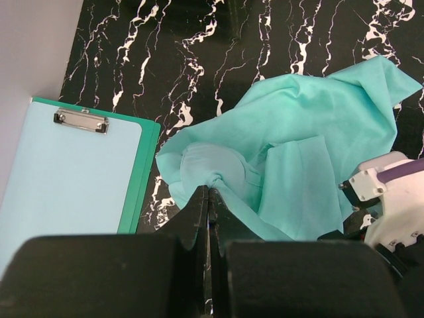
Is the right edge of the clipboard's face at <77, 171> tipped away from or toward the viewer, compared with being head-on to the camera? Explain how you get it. Normal (right, down, forward): (-0.13, -0.08, -0.99)
Result: toward
